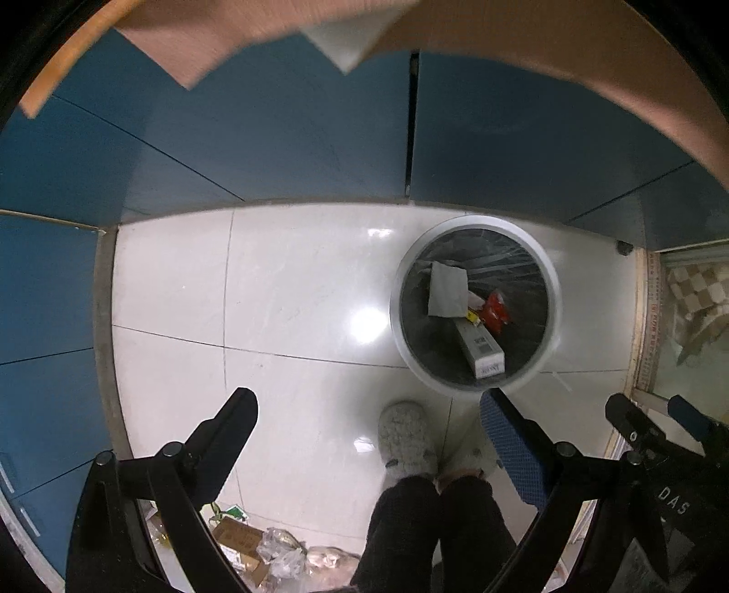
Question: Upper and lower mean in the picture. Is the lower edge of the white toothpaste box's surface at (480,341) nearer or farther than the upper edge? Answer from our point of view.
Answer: nearer

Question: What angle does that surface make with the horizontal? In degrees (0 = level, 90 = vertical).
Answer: 69 degrees

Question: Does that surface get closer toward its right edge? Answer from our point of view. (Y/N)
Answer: Y

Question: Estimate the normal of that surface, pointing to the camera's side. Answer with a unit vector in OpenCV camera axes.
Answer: [-0.29, -0.91, -0.30]

